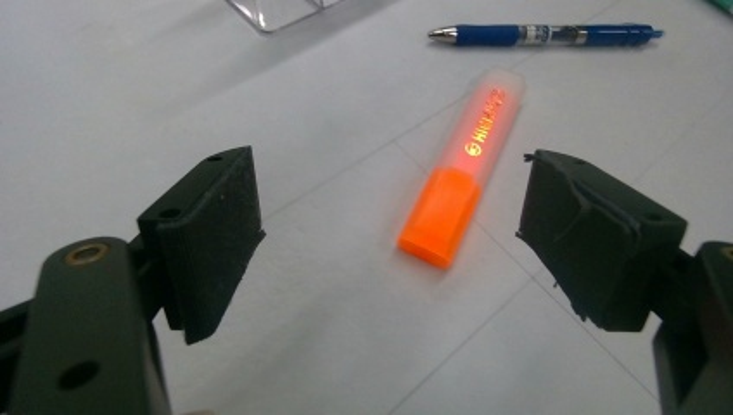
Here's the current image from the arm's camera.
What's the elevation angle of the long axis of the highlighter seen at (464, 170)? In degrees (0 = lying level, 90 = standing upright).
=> 0°
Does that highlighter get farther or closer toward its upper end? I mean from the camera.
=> farther
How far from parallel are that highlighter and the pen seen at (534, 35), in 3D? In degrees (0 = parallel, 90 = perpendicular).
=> 59°
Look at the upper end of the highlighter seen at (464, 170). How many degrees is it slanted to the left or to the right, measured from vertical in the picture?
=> to the right by 26°
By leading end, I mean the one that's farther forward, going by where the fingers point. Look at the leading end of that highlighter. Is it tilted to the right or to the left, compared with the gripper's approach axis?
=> to the right
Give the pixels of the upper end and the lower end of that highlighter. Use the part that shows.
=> (512, 72) and (420, 258)
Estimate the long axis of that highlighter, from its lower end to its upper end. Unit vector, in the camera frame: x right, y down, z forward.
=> (0.47, -0.77, 0.44)
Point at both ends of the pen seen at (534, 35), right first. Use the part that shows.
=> (661, 35) and (429, 35)
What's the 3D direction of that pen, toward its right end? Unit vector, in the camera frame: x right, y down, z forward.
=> (1.00, -0.03, 0.05)
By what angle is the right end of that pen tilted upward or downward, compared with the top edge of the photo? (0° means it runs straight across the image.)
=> 0°
